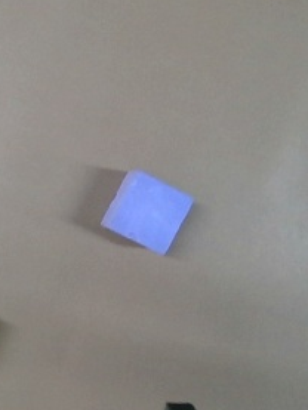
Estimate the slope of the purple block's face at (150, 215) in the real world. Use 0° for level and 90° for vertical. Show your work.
Normal (right, down, forward): [0.20, 0.05, -0.98]
Up: [0.21, 0.02, -0.98]
Result: 2 degrees.
